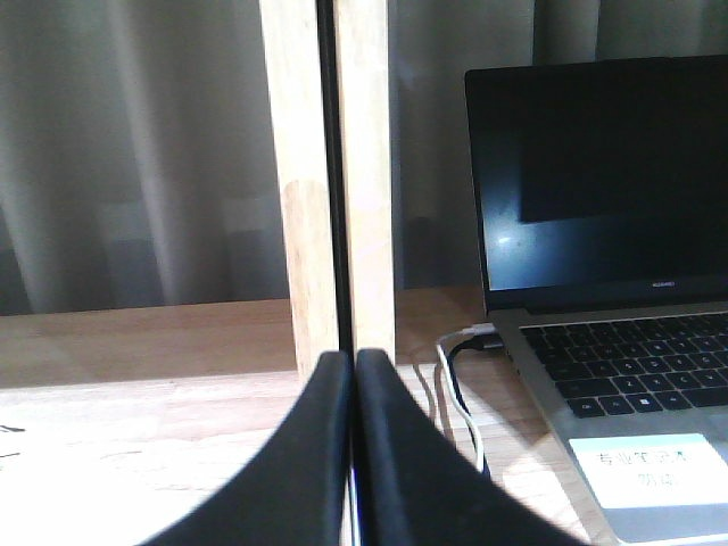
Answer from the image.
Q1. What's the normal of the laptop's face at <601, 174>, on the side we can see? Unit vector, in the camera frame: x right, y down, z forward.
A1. [0.01, 0.15, -0.99]

